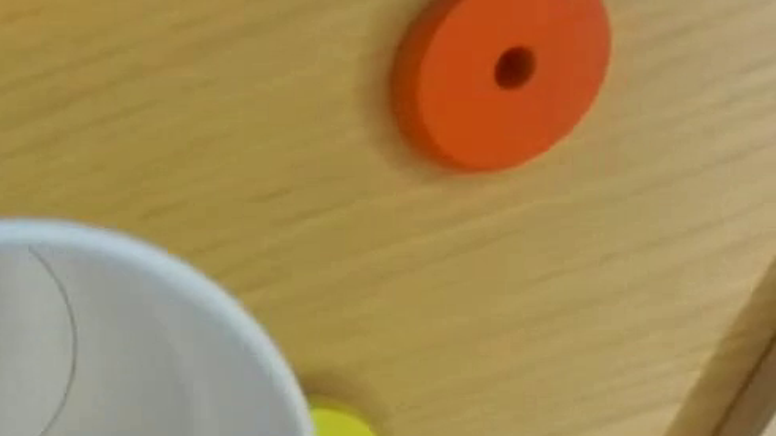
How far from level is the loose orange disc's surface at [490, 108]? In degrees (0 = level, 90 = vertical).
1 deg
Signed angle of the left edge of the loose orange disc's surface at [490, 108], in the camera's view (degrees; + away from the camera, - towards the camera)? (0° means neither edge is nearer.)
-27
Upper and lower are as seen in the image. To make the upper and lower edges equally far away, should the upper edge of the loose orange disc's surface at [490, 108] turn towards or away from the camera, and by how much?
Turn it away from the camera by 6 deg
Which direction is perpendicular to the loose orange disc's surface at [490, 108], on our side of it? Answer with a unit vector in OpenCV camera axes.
[0.40, 0.15, -0.90]
